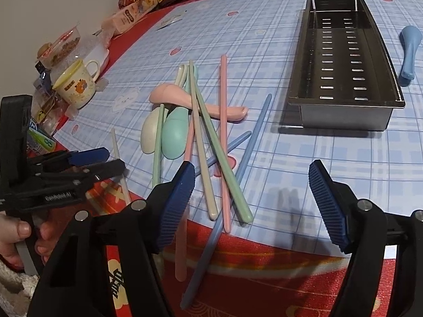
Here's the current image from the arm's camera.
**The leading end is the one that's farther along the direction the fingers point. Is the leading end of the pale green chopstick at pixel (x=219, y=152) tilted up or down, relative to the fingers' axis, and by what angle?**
up by 24 deg

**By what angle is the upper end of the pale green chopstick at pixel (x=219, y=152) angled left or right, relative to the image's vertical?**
left by 21 deg

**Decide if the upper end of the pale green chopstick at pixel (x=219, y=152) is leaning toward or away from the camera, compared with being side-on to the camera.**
away

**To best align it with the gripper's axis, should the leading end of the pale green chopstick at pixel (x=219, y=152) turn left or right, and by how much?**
turn it right by 24 deg

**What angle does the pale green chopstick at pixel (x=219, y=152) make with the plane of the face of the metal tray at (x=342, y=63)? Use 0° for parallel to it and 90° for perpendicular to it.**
1 deg

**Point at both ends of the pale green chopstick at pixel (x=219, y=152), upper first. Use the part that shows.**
(x=193, y=80) and (x=249, y=223)

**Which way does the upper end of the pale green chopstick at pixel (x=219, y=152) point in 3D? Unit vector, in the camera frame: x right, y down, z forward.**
[-0.25, -0.74, 0.62]

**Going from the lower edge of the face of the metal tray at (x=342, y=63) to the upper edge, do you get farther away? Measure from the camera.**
yes

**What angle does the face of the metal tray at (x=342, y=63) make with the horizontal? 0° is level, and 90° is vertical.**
0 deg

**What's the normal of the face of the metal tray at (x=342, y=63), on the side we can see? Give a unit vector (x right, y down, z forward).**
[-0.40, -0.49, -0.78]

